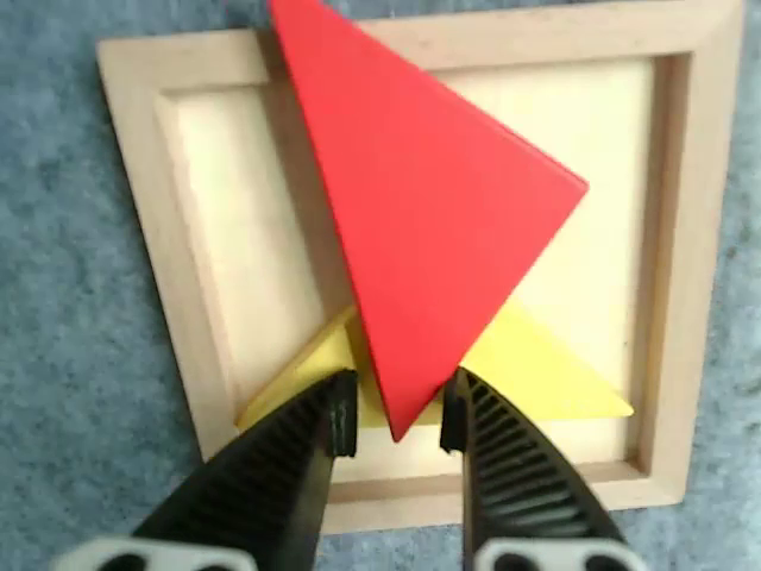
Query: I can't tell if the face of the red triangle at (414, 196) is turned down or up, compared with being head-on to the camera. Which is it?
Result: Down.
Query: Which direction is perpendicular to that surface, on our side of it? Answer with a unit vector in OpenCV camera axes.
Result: [-0.03, 0.38, -0.93]
